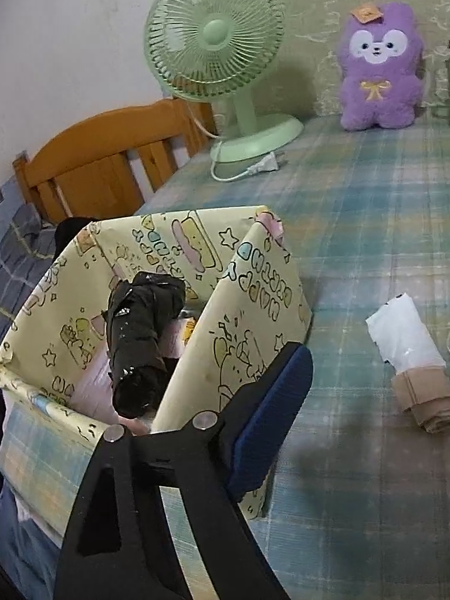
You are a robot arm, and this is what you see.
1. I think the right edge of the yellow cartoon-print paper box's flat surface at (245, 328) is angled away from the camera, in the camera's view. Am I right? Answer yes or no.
yes
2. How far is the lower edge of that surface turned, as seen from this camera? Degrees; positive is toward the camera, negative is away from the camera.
-2
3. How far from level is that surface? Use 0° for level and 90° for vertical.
88°
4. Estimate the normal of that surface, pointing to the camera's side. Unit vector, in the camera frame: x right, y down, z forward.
[0.82, 0.00, -0.58]
